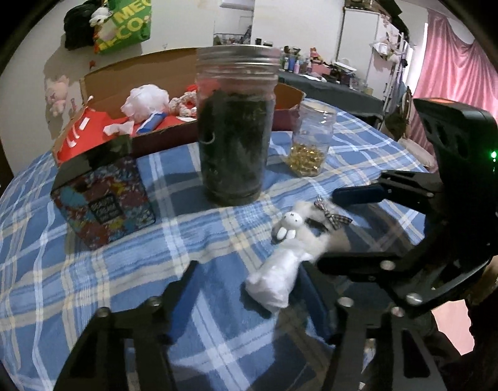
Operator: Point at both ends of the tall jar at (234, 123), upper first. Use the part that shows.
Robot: (237, 44) and (234, 205)
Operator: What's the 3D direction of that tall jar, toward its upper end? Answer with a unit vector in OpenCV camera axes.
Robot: x=0.05, y=-0.75, z=-0.66
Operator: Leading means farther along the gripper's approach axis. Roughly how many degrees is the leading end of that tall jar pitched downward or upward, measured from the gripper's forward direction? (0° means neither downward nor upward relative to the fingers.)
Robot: 58° down
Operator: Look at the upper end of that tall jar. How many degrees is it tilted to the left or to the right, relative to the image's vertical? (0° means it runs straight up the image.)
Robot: 1° right
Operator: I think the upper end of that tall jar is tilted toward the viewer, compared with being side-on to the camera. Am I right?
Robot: Yes
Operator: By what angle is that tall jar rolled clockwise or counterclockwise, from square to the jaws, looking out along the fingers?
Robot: 3° CW
